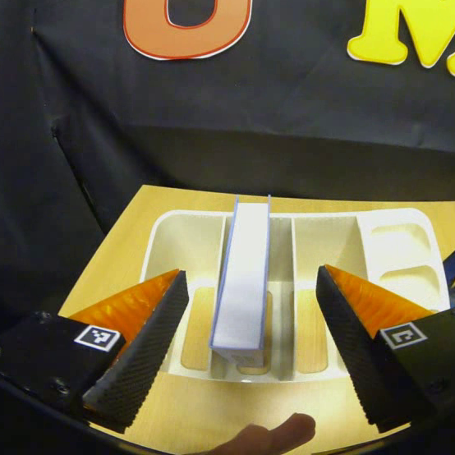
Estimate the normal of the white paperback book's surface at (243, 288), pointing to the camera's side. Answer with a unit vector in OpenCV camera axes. x=-0.09, y=-0.66, z=-0.75
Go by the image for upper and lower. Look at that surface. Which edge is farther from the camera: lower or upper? Upper.
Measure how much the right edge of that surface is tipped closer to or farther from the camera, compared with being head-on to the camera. Closer by 3°.
